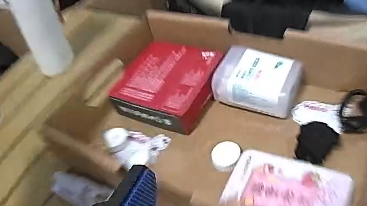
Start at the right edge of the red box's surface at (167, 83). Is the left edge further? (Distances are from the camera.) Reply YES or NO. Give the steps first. Normal (right, down, forward): [-0.25, -0.66, -0.71]
Result: YES
